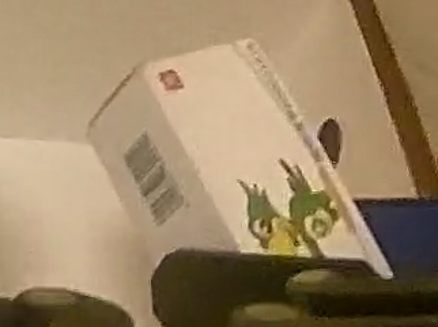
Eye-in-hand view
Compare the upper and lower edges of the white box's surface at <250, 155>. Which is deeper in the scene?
The upper edge
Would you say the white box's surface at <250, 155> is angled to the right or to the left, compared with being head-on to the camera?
To the right
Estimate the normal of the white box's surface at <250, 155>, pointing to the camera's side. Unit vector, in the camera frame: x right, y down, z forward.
(0.49, -0.49, -0.72)
